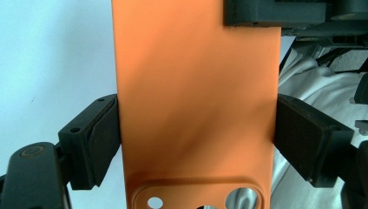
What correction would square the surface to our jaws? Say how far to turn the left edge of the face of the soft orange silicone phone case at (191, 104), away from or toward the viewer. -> turn it 2 degrees away from the viewer
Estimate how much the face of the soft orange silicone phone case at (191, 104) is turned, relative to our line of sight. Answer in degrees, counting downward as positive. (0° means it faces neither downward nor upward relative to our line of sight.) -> 12
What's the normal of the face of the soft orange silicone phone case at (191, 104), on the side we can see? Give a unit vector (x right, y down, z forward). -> x=0.03, y=0.20, z=-0.98
